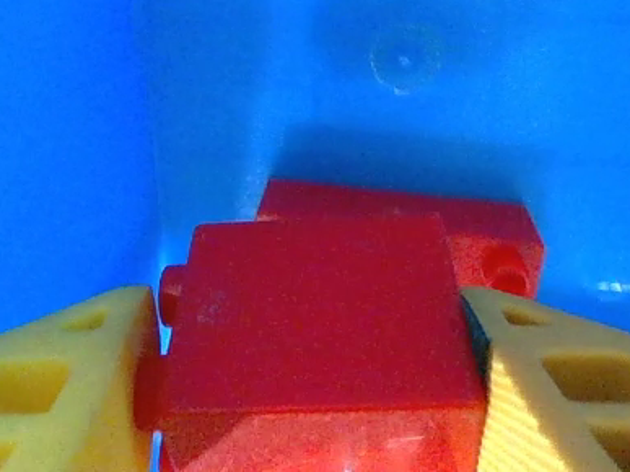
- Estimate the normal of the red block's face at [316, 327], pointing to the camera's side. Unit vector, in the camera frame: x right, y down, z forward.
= (-0.02, -0.66, -0.75)
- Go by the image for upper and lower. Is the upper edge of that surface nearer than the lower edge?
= No
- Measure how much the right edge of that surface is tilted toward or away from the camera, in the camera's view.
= 1 degree toward
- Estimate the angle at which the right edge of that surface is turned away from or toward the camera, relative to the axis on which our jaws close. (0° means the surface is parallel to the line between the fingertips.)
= 1 degree toward
